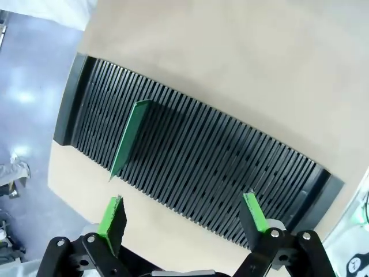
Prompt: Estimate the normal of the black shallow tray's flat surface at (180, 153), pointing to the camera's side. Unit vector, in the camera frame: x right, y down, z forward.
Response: [-0.27, 0.15, -0.95]

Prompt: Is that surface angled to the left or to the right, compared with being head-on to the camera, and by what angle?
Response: to the left by 17°

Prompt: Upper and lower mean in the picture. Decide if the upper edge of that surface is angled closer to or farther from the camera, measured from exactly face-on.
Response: closer to the camera

